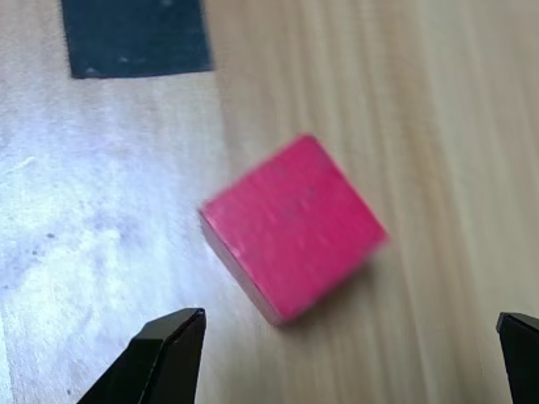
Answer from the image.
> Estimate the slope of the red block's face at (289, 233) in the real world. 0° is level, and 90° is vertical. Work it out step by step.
Normal (right, down, forward): (0.05, -0.31, -0.95)
Up: (0.07, -0.31, -0.95)
Result: 1 degree.
